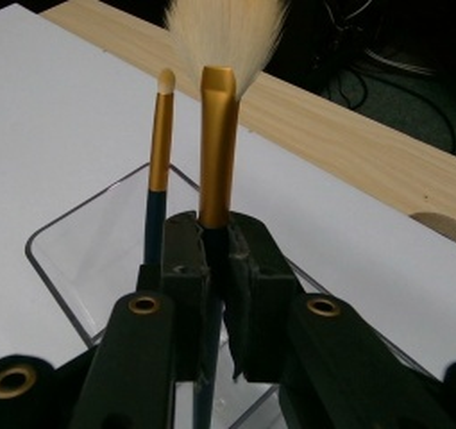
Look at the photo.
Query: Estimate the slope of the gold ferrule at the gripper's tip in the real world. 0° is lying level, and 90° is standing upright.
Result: 60 deg
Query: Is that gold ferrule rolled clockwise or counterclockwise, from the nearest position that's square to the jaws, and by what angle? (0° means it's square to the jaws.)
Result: 0 deg
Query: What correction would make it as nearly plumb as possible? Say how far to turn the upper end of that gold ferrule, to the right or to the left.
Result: turn it to the left by 5 deg
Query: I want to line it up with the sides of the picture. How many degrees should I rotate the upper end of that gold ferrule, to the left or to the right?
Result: turn it to the left by 3 deg
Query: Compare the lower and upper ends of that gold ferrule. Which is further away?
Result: the lower end
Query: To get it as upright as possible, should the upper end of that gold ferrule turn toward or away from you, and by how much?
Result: turn it toward me by 30 deg
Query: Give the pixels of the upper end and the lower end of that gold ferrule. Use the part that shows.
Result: [223, 66] and [214, 228]
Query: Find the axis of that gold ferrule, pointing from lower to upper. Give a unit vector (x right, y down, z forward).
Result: (0.06, -0.93, -0.37)
